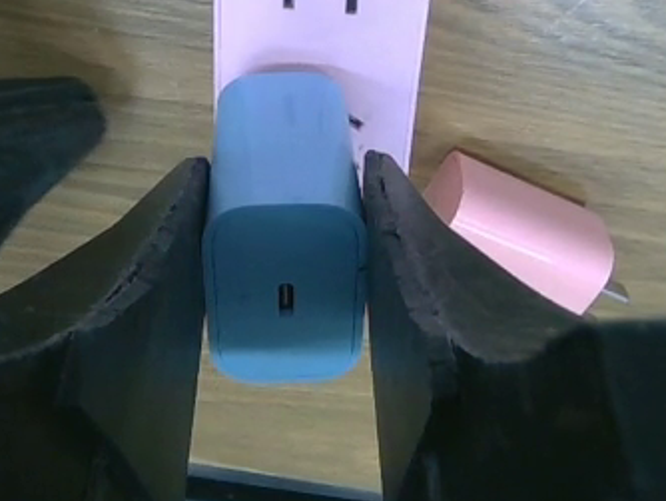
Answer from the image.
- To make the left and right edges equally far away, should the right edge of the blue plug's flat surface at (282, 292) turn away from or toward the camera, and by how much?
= 0°.
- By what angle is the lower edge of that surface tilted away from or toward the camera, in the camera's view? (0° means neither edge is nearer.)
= 37° away from the camera.
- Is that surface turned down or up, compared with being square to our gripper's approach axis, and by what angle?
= 29° up.
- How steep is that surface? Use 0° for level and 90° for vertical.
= 9°.
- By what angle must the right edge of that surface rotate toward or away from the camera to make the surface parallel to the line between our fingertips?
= Turn it 2° toward the camera.
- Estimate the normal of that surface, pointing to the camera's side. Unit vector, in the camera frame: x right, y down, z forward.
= [0.06, 0.55, -0.83]
